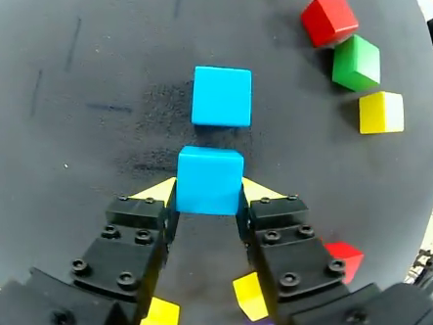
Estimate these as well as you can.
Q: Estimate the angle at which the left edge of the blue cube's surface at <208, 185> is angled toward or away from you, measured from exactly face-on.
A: Toward by 2°.
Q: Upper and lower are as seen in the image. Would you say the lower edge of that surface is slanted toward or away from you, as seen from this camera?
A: Away.
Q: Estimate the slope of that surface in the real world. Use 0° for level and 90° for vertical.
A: 4°.
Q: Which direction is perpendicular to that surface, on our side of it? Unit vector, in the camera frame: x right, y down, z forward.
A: x=0.08, y=0.21, z=-0.97
